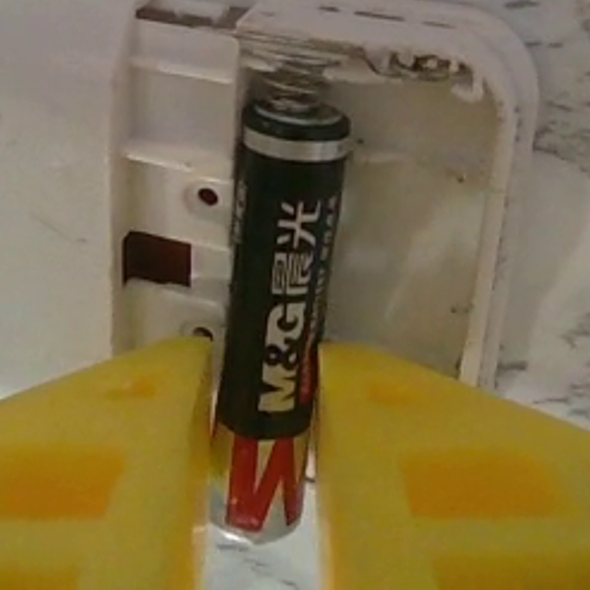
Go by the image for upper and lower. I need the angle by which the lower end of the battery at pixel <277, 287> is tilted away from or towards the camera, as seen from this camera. Away by 32°.
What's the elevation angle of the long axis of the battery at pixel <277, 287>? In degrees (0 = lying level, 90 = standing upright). 3°.
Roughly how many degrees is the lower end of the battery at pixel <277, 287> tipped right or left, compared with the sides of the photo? Left by 6°.
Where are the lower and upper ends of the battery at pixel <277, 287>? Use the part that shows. <252, 534> and <298, 67>
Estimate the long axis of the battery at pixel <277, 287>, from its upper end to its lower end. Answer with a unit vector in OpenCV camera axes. [-0.10, 0.85, 0.51]
